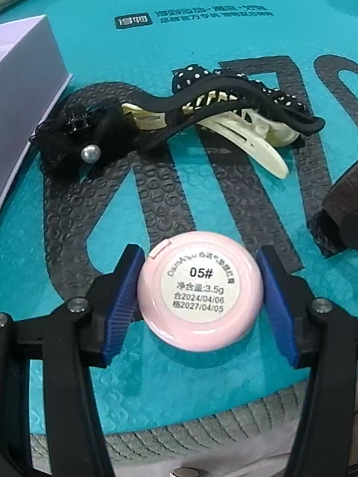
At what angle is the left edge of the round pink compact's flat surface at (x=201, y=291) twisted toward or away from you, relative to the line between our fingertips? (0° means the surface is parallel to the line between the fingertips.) toward by 1°
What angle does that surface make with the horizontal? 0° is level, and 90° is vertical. 3°
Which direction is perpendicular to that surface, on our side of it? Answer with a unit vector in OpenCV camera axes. x=-0.03, y=-0.30, z=-0.95
